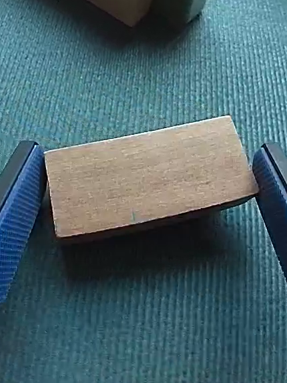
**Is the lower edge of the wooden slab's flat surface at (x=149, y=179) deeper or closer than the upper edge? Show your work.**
Normal (right, down, forward): x=0.02, y=-0.36, z=-0.93
Result: Closer.

